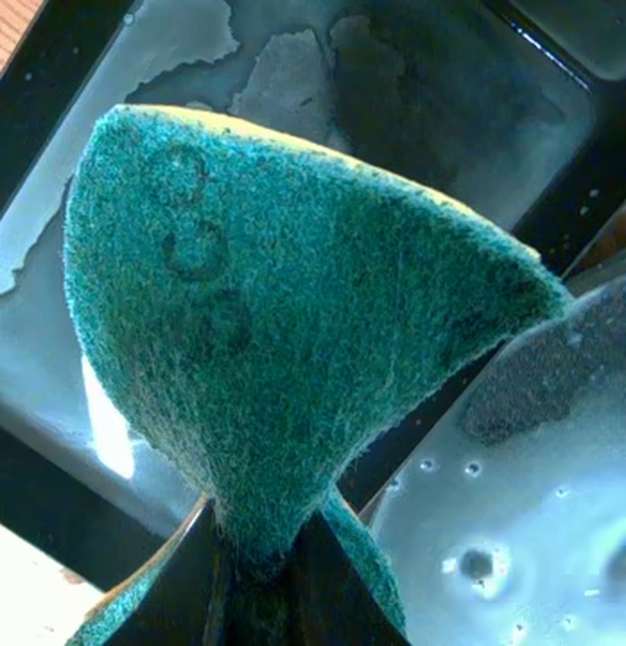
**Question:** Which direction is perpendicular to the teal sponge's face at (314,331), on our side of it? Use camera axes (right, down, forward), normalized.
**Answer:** [0.17, 0.23, -0.96]

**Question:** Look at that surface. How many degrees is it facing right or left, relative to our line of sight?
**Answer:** 10 degrees right

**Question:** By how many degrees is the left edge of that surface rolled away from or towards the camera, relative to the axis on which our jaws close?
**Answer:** 5 degrees towards

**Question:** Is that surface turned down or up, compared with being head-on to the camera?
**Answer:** Down

